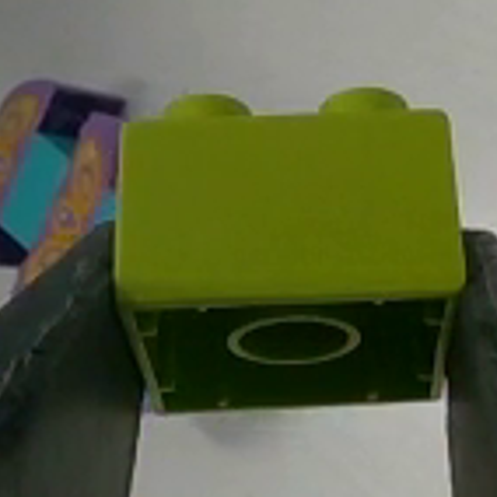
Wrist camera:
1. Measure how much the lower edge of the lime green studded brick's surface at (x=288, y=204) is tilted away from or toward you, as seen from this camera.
24 deg toward
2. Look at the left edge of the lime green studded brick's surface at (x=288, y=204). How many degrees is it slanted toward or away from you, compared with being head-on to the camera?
1 deg away
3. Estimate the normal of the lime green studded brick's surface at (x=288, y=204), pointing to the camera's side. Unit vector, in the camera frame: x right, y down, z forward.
(-0.03, -0.37, -0.93)
